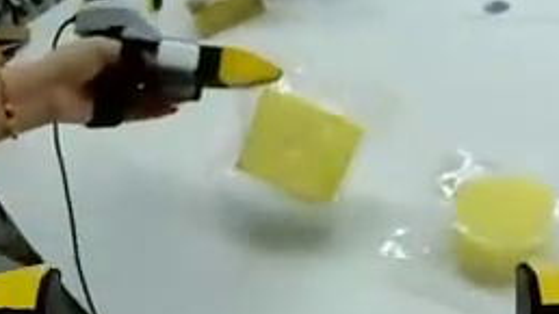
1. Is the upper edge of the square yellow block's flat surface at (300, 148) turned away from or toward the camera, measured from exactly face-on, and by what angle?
Toward by 5°
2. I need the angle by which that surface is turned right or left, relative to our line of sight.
Left by 4°
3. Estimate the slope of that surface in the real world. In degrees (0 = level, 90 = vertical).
55°
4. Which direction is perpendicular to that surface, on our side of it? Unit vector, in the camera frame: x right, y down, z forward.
x=-0.11, y=0.10, z=-0.99
